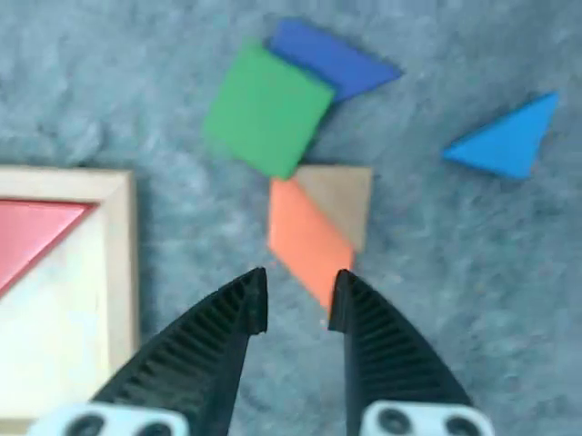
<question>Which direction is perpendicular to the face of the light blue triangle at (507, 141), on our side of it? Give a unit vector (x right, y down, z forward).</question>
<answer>(0.03, 0.21, -0.98)</answer>
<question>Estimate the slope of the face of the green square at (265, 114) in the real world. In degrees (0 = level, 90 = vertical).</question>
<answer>1 degree</answer>
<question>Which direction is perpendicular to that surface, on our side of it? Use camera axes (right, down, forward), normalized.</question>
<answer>(0.05, 0.21, -0.98)</answer>
